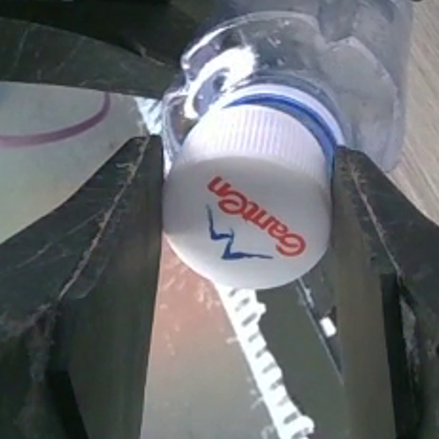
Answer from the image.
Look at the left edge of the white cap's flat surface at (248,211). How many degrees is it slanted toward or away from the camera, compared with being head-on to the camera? 5° away
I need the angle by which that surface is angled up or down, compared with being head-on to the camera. 42° down
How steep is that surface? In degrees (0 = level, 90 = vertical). 54°
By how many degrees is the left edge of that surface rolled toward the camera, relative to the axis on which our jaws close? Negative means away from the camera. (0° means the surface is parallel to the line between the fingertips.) -3
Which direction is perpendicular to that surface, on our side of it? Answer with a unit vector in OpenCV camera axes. [-0.09, 0.68, -0.73]
